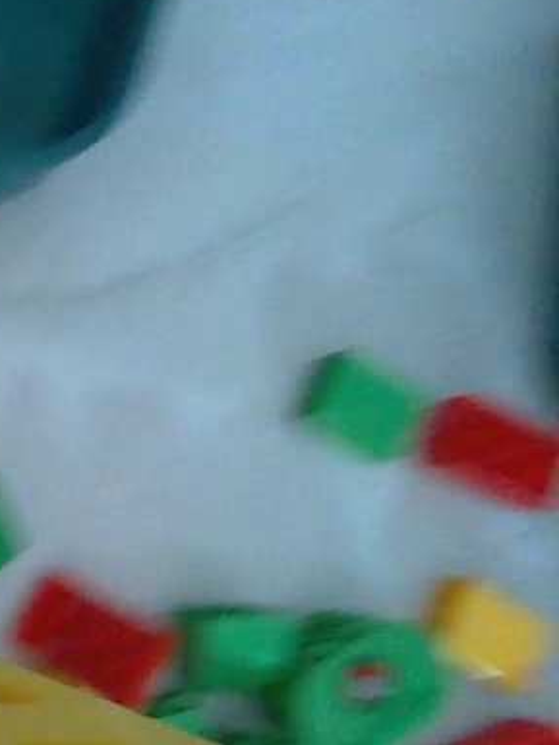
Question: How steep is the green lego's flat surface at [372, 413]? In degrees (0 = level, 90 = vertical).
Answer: 2 deg

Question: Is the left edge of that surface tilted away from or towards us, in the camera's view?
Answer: Towards

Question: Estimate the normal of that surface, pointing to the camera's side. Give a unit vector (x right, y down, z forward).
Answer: x=0.51, y=-0.12, z=-0.85

